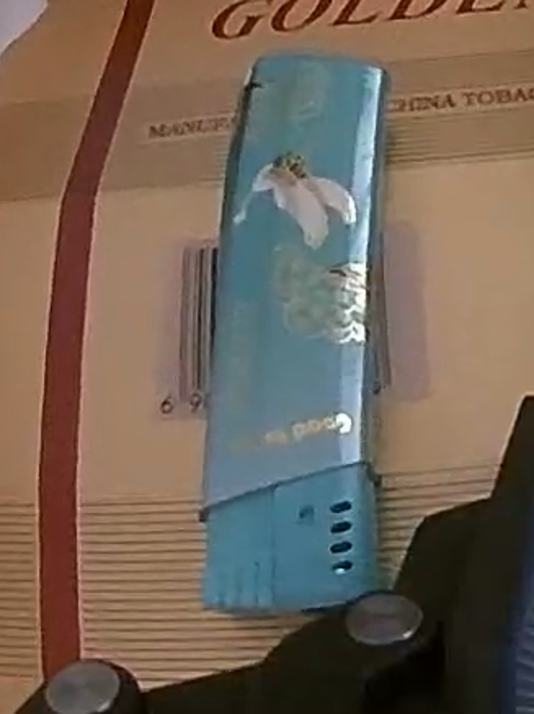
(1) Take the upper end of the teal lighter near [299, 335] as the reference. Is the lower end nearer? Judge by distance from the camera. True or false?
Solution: true
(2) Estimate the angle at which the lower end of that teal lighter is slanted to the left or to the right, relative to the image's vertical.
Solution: 3° to the left
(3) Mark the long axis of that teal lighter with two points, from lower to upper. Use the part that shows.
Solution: [293, 614] and [325, 55]
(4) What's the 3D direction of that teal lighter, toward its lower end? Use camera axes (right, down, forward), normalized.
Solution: (-0.08, 0.93, -0.37)
